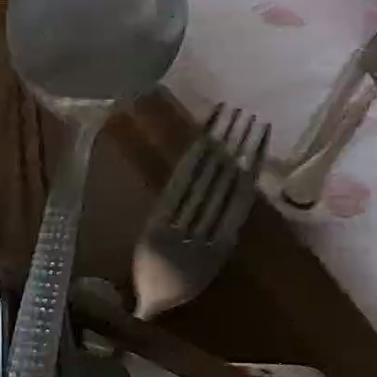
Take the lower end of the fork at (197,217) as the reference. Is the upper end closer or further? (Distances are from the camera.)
further
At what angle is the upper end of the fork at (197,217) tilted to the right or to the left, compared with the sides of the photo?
25 deg to the right
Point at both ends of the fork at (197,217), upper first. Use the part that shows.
(245,111) and (145,321)
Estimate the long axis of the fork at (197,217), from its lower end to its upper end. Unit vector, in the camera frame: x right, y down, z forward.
x=0.38, y=-0.75, z=0.54
